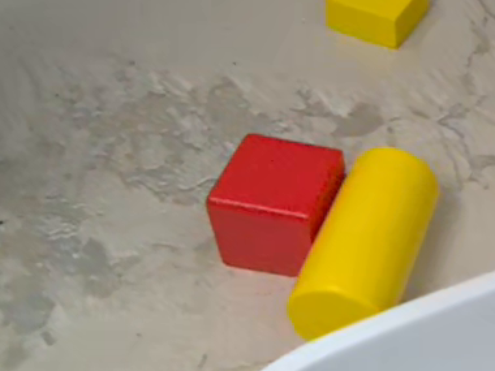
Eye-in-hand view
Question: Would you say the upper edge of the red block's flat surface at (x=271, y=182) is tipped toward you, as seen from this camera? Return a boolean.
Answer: false

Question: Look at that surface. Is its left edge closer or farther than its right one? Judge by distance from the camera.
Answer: farther

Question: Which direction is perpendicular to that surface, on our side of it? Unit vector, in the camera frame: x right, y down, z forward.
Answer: (-0.16, -0.68, -0.72)

